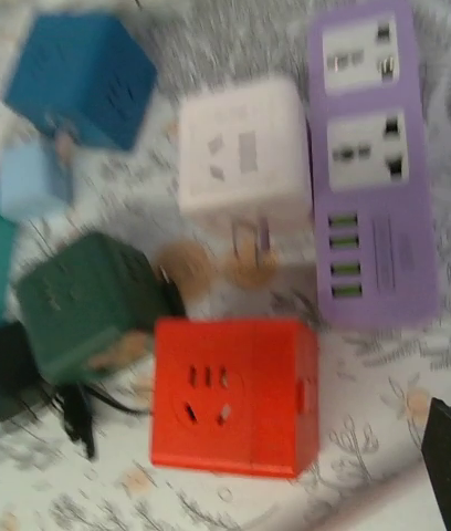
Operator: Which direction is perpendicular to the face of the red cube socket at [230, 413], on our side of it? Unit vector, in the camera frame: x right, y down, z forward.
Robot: x=-0.29, y=-0.21, z=-0.93
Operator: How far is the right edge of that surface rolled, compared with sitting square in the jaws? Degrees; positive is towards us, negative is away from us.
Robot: 17
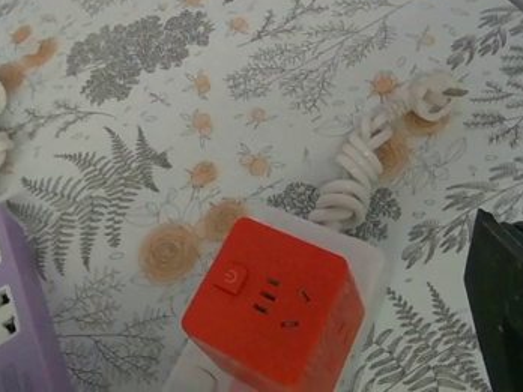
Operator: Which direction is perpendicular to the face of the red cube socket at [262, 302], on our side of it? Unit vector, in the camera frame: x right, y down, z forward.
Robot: x=-0.20, y=-0.47, z=-0.86
